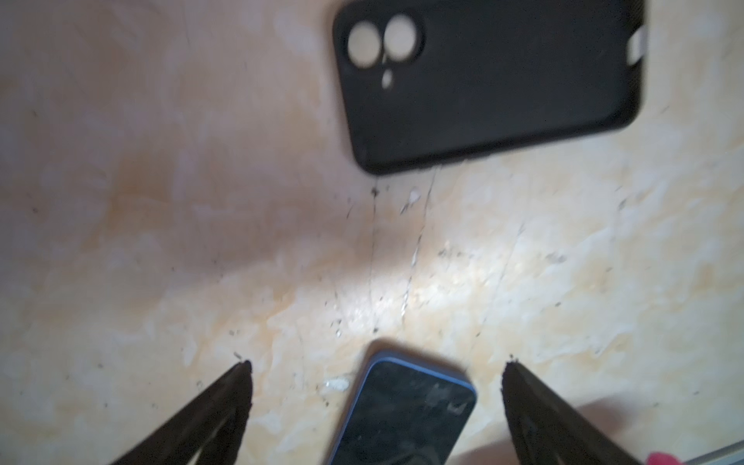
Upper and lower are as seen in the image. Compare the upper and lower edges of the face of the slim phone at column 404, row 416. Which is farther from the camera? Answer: lower
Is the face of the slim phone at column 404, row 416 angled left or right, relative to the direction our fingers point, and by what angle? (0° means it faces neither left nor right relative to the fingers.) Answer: right by 2°
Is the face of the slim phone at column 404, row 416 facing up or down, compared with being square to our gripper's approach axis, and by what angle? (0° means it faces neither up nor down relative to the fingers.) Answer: up by 15°
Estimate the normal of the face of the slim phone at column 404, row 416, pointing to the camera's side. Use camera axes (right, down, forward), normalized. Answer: x=0.02, y=0.22, z=-0.98
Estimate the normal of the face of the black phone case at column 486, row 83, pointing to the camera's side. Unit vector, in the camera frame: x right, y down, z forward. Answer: x=0.04, y=0.24, z=-0.97
